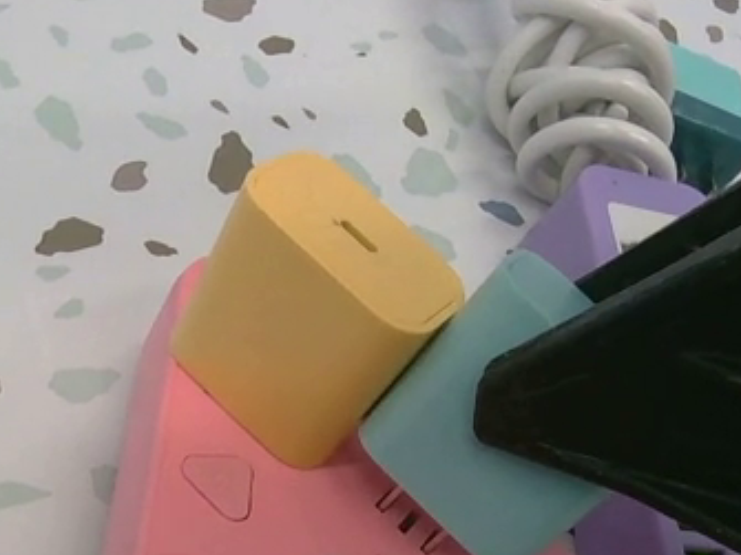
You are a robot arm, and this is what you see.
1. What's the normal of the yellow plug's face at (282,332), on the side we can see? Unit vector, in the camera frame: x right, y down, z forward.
x=-0.42, y=0.28, z=-0.87
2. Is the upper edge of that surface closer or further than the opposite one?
closer
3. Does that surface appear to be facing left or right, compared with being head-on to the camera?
left
